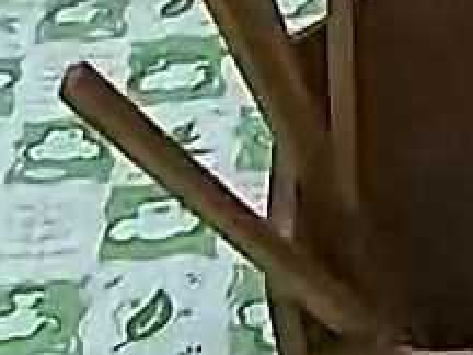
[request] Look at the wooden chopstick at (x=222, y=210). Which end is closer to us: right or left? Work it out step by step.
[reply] Ends: left (x=66, y=71); right (x=384, y=343)
Axis, right to left (right, down, forward): [-0.58, -0.50, -0.64]
Result: Left
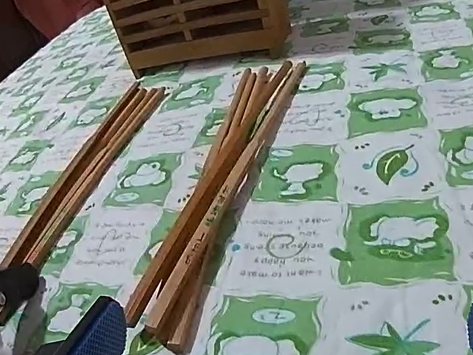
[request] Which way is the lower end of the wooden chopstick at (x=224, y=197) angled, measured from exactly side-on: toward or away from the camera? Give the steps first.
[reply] Ends: lower (x=150, y=333); upper (x=304, y=63)
Axis, upper to lower (right, down, forward): [-0.37, 0.65, -0.66]
Result: Toward
